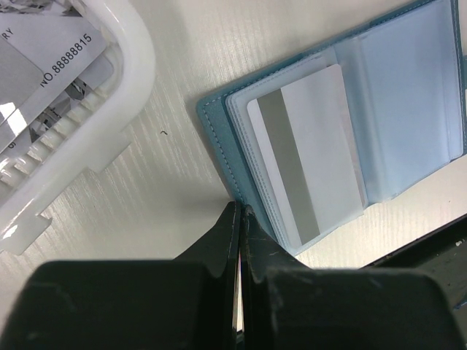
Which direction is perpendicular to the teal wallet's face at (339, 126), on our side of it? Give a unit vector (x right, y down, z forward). (0.30, 0.25, -0.92)
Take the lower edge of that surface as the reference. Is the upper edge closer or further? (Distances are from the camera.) closer
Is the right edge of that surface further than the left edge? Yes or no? yes
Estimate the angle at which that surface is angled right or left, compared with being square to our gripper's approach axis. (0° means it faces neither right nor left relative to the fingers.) 23° right
